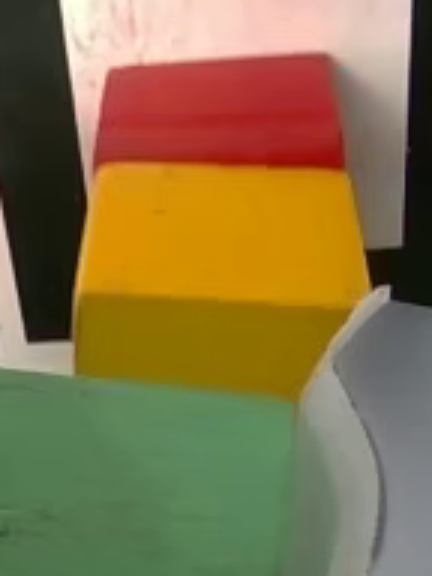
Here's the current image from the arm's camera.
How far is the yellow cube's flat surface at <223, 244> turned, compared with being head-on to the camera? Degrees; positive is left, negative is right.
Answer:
-6
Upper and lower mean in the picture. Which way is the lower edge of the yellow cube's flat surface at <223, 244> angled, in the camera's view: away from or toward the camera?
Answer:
toward the camera
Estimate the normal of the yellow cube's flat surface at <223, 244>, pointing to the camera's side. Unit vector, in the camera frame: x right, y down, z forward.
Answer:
(0.06, -0.83, -0.55)
